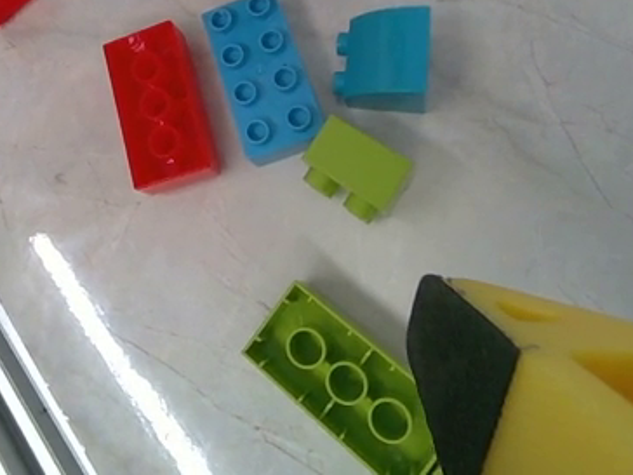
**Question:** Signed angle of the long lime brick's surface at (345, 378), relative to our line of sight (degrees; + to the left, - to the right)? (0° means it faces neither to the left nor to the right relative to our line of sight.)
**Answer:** 5

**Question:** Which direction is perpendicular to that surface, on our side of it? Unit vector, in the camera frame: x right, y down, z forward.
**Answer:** x=-0.12, y=-0.09, z=-0.99

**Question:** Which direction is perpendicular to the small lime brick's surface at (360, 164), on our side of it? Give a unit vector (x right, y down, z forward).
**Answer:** x=-0.13, y=-0.07, z=-0.99

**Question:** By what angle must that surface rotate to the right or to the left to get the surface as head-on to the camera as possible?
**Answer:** turn it right by 4°

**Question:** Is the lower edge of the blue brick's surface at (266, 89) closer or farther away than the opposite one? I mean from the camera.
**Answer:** closer

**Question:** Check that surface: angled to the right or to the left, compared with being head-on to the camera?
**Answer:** left

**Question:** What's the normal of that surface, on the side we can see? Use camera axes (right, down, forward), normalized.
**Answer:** x=-0.13, y=-0.07, z=-0.99

